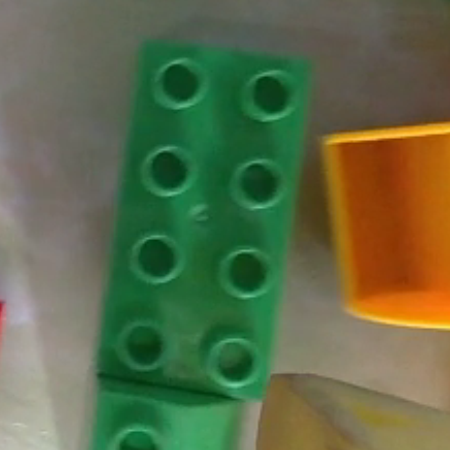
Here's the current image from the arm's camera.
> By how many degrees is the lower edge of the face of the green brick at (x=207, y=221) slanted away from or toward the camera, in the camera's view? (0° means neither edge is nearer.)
Away from the camera by 5°.
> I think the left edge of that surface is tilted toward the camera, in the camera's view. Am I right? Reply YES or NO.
YES
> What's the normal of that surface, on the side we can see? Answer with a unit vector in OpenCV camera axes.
[0.17, 0.09, -0.98]
